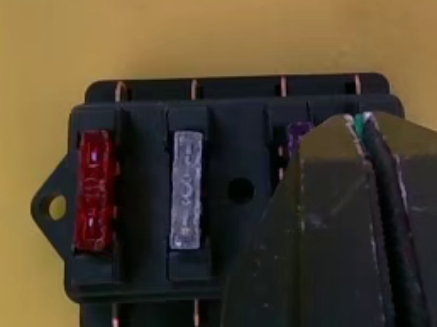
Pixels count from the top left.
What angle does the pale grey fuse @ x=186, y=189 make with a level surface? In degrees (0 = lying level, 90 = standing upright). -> 2°
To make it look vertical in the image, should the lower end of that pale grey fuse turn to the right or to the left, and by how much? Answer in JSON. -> {"turn": "right", "degrees": 2}
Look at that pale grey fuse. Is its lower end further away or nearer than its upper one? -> nearer
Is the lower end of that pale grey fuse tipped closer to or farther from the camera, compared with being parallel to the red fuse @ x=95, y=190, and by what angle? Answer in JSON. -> {"direction": "closer", "degrees": 2}
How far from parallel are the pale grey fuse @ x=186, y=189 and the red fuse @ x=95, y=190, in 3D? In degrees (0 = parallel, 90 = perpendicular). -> 3°
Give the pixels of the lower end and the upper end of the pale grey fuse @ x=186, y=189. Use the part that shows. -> x=184, y=248 and x=188, y=131
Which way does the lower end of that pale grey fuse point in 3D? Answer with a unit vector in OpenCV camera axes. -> [-0.01, 0.97, -0.25]
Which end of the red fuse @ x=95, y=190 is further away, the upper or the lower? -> the upper end
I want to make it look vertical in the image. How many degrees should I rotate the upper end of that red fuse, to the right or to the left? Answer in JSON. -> {"turn": "left", "degrees": 3}
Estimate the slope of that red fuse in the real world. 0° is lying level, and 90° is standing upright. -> 1°
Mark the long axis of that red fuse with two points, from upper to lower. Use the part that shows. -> x=98, y=131 and x=92, y=251
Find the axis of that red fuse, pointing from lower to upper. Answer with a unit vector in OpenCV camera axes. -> [-0.01, -0.98, 0.21]
